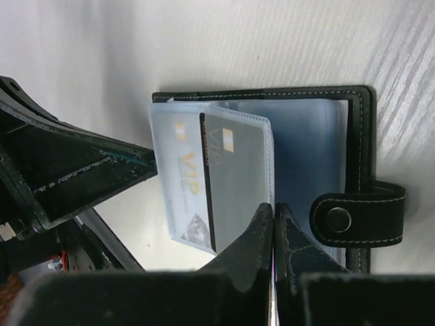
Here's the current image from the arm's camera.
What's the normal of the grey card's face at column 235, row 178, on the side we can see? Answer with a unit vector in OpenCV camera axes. x=-0.65, y=0.25, z=-0.71
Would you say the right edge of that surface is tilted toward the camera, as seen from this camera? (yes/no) yes
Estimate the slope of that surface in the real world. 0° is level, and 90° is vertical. 8 degrees
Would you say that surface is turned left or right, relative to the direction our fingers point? left
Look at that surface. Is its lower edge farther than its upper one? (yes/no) yes
